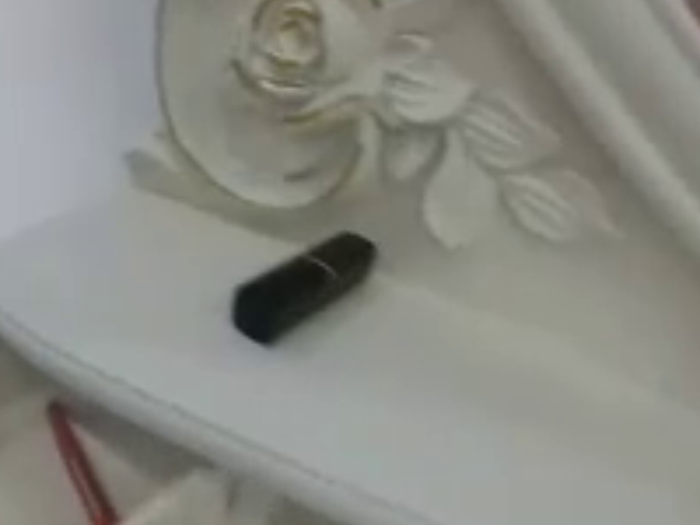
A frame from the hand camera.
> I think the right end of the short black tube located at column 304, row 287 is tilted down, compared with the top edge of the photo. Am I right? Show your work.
Ends: right column 374, row 244; left column 236, row 329
Result: No
